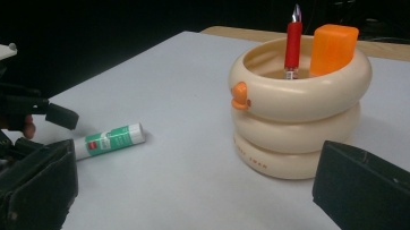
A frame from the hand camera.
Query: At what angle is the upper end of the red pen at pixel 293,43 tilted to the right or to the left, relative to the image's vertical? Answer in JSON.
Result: {"direction": "right", "degrees": 6}
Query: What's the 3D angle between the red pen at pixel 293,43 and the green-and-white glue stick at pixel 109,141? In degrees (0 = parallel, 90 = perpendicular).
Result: 68°
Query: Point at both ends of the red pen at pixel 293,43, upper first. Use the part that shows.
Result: 297,4 and 290,78
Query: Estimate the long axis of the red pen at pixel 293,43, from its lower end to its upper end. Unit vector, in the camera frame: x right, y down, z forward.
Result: [0.09, -1.00, 0.04]
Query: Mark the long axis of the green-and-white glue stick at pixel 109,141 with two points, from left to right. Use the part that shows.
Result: 73,152 and 143,131
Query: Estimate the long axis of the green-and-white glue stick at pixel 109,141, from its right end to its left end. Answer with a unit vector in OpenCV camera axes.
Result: [-0.95, 0.28, -0.13]
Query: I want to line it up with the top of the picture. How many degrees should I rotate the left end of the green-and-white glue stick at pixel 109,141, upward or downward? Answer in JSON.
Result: {"turn": "up", "degrees": 17}
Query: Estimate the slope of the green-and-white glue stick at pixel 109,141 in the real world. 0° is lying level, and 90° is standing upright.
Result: 1°
